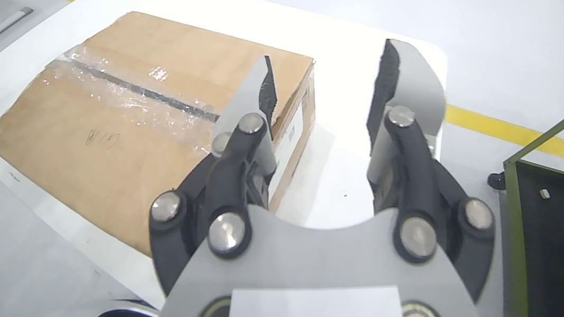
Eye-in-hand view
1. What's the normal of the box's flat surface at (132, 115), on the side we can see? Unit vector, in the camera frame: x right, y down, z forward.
[-0.13, -0.34, -0.93]
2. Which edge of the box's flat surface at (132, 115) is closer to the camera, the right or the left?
The right edge
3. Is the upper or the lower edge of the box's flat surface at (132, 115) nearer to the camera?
The lower edge
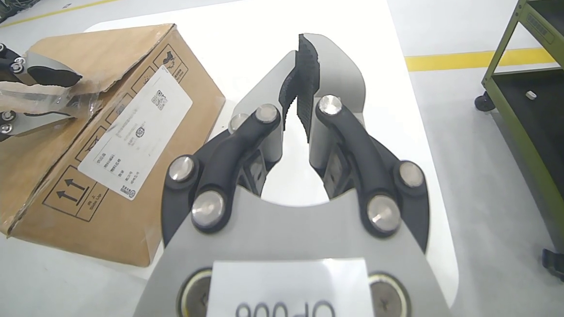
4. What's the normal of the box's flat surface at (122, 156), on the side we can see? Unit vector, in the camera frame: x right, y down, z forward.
[0.92, 0.12, -0.37]
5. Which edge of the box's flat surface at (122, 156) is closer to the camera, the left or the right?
The left edge
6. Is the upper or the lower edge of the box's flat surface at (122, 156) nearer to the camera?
The upper edge
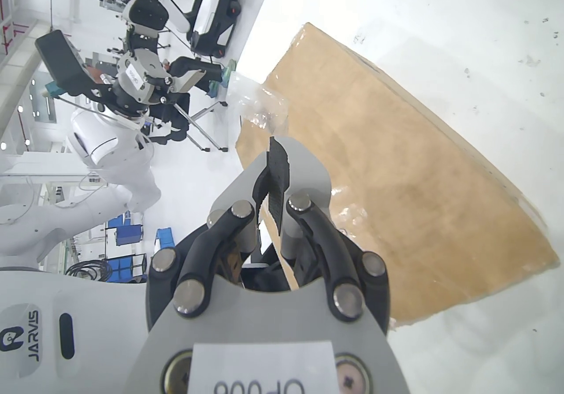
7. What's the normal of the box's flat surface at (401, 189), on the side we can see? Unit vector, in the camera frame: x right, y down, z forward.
[-0.78, 0.09, -0.62]
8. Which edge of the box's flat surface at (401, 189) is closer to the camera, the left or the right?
The right edge
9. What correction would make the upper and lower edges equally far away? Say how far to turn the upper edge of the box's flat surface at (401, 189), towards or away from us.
Turn it 5° away from us
